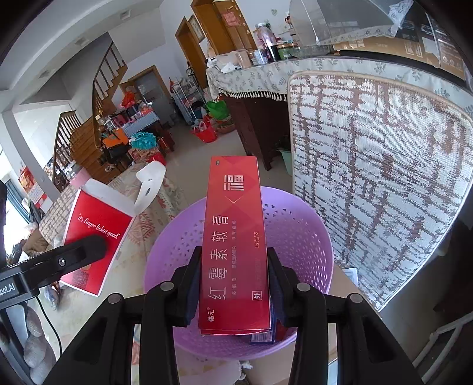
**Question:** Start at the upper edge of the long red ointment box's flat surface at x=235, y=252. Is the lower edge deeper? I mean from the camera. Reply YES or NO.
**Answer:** NO

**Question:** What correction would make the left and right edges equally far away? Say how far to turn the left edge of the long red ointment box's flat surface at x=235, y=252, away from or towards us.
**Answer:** 0 deg

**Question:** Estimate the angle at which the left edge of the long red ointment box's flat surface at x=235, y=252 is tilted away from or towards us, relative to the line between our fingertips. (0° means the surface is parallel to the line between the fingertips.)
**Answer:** 1 deg away from us

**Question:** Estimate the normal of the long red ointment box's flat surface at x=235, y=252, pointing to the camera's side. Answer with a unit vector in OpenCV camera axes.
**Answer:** x=0.00, y=-0.61, z=-0.79

